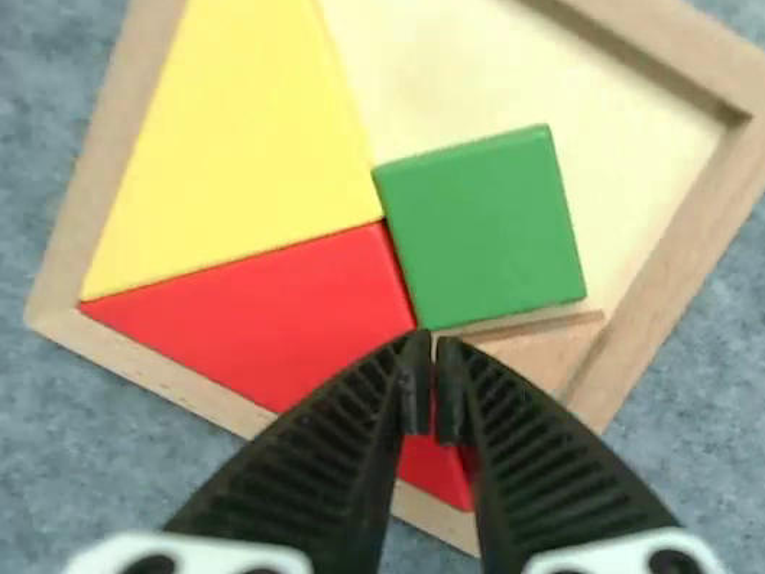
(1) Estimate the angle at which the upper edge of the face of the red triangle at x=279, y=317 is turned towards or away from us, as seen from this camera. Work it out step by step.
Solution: Normal (right, down, forward): x=-0.18, y=0.36, z=-0.91
Result: 25 deg towards us.
